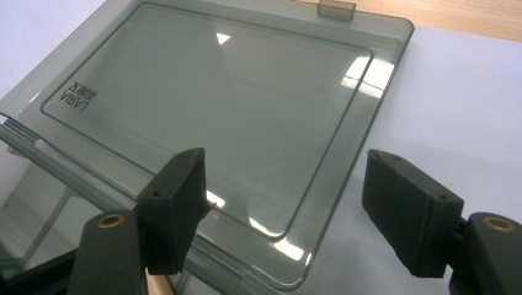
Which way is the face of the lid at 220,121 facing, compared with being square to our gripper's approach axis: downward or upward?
upward
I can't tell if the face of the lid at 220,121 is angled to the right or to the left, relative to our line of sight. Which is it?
to the left
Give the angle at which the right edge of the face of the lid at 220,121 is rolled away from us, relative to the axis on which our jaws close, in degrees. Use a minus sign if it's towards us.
-15
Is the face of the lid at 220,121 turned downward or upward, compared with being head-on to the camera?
upward
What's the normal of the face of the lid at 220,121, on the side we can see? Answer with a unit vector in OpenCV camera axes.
[-0.24, -0.34, -0.91]
